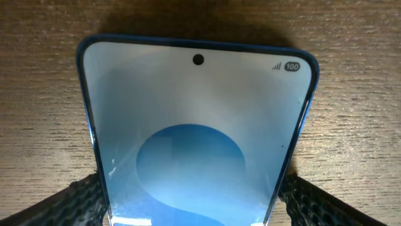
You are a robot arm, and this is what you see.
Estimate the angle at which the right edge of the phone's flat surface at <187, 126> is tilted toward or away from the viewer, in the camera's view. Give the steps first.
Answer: Normal (right, down, forward): [0.00, 0.44, -0.90]
Result: toward by 4°
